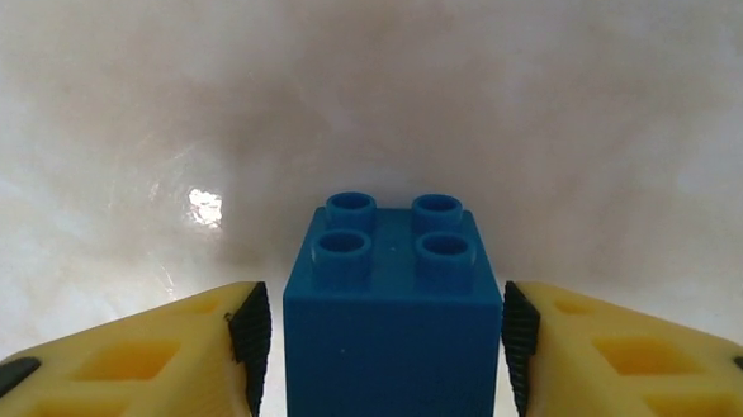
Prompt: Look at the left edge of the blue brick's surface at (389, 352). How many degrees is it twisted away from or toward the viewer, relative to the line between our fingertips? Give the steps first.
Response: Normal (right, down, forward): [-0.02, 0.36, -0.93]
Line between the fingertips: [1.00, 0.00, -0.02]
Result: 0 degrees.

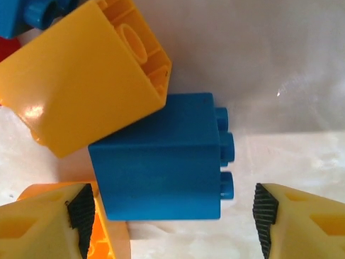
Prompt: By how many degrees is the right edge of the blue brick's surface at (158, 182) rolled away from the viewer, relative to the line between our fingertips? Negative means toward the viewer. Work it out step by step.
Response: Normal (right, down, forward): [-0.03, 0.57, -0.82]
Line between the fingertips: [1.00, 0.00, 0.00]
Result: -2

